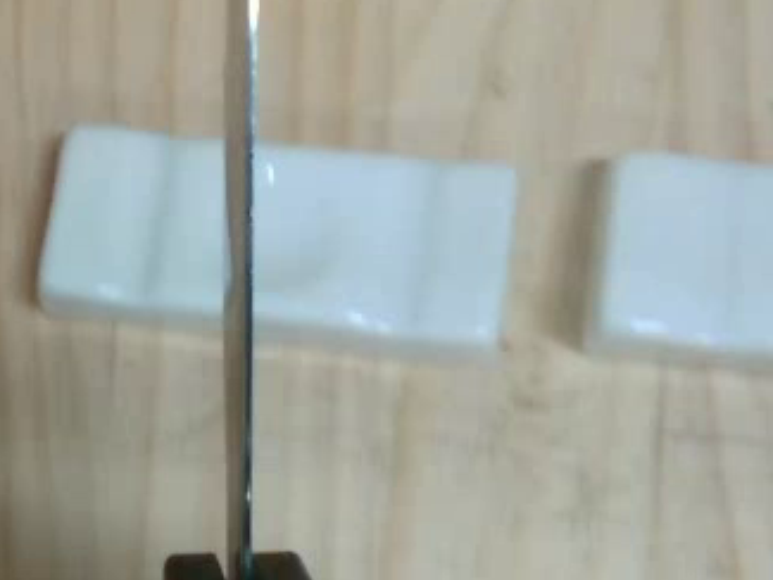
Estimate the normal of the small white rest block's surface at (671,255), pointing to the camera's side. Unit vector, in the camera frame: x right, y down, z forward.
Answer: x=0.01, y=-0.16, z=-0.99
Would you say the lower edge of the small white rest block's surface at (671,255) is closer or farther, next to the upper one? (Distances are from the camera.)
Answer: closer
